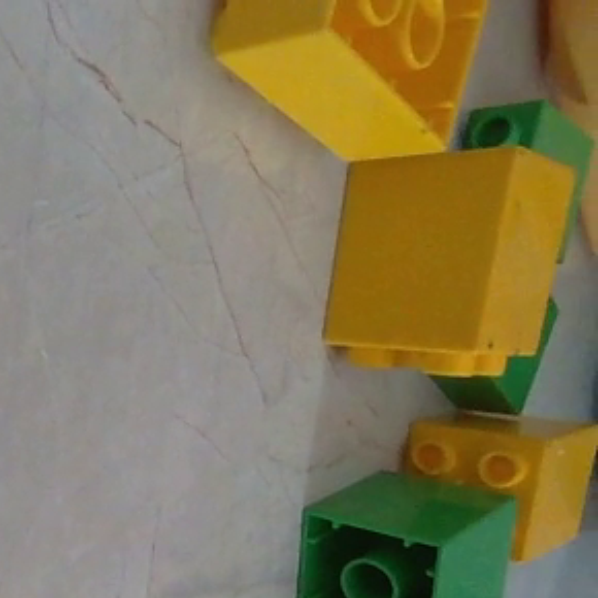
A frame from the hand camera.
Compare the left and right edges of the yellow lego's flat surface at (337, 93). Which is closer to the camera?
right
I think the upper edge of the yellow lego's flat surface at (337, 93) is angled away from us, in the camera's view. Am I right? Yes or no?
no
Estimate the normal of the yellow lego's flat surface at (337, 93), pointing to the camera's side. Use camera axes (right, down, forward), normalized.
[-0.17, 0.96, -0.23]
